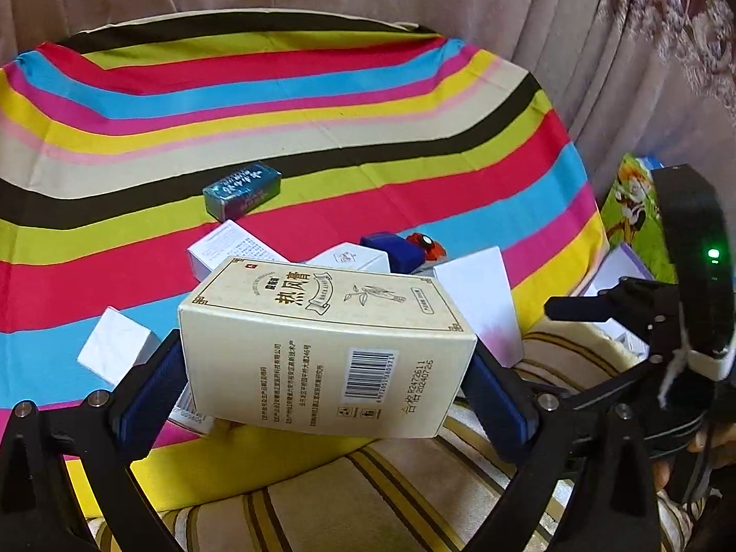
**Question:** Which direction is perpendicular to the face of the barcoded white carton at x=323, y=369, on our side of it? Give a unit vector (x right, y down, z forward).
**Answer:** [0.09, 0.32, -0.94]

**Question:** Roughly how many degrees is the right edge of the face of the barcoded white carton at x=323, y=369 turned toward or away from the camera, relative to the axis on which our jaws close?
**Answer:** toward the camera by 4 deg

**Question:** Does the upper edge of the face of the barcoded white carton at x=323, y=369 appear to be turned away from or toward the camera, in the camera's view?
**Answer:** toward the camera

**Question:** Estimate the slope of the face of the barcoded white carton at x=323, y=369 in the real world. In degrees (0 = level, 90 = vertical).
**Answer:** 56 deg

